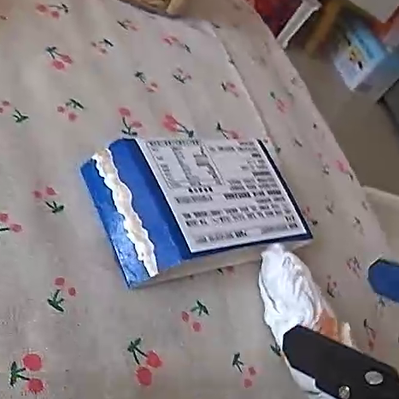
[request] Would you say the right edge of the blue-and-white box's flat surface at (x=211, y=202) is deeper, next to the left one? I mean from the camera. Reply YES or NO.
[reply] YES
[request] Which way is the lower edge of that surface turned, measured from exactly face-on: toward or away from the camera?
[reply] Toward
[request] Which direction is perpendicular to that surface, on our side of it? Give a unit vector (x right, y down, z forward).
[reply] x=0.54, y=-0.55, z=-0.64
